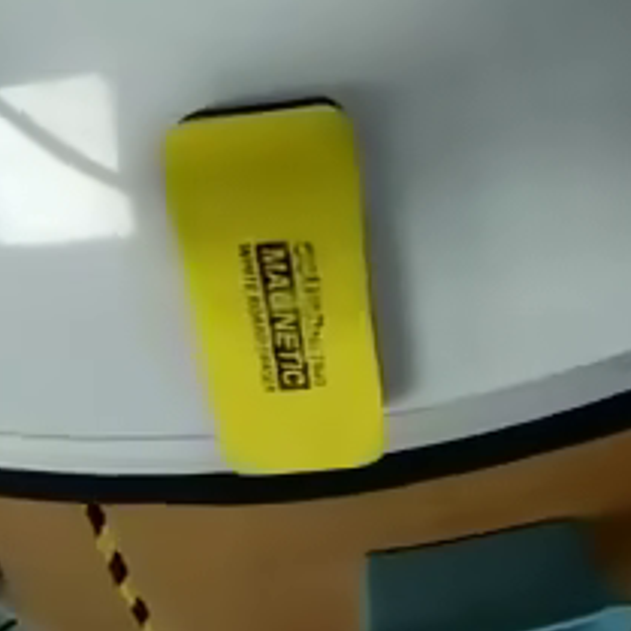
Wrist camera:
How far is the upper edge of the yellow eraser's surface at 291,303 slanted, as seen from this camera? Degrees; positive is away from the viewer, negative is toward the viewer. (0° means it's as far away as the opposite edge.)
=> -25
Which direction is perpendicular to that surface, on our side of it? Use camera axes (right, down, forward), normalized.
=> (-0.02, 0.43, -0.90)
